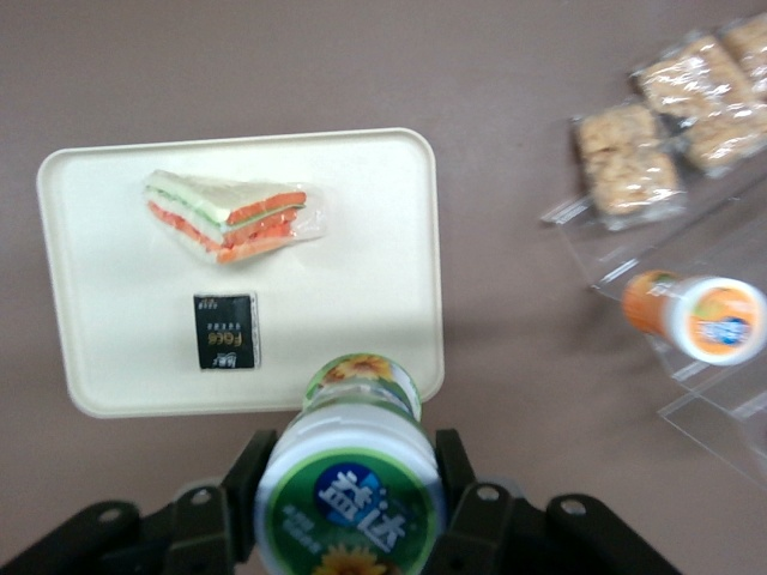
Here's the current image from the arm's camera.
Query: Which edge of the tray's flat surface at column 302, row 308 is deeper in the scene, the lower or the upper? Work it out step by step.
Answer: Normal (right, down, forward): x=-0.03, y=0.12, z=-0.99
Result: lower
